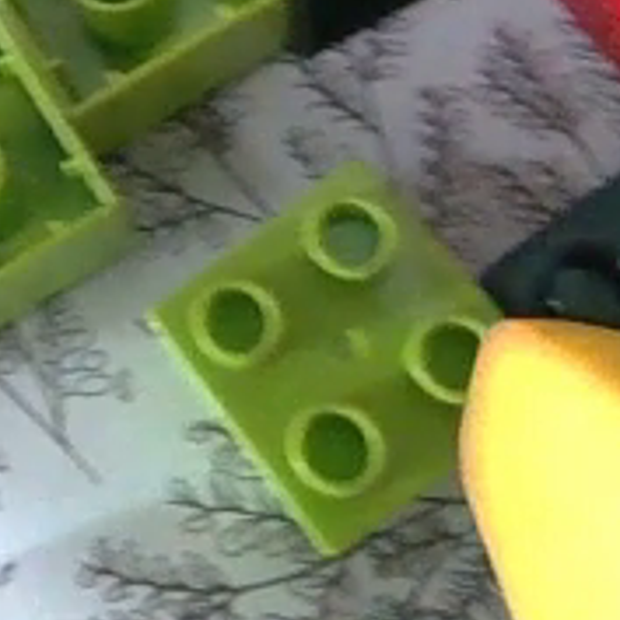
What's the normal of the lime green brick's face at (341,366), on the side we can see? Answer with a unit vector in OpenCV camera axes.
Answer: (-0.02, -0.19, -0.98)
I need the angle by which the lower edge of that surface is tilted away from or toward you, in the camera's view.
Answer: 9° toward me
